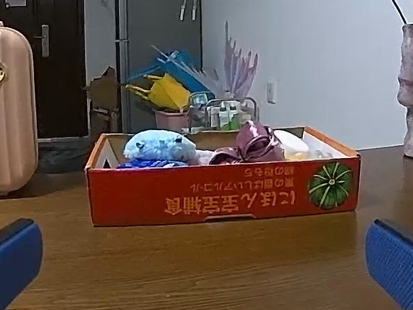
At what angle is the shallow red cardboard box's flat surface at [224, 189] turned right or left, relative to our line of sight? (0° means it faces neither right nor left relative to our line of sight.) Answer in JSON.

{"direction": "right", "degrees": 9}

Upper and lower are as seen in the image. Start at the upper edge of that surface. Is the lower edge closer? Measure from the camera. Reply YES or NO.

NO

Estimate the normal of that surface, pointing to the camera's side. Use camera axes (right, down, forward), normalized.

x=0.12, y=0.26, z=-0.96

